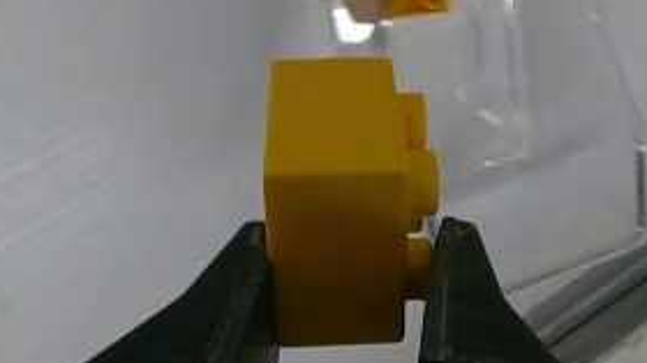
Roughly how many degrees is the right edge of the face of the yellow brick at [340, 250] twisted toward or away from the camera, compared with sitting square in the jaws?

away by 1°

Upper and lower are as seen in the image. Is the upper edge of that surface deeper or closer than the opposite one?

closer

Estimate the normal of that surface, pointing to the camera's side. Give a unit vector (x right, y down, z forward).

[-0.01, 0.52, -0.85]

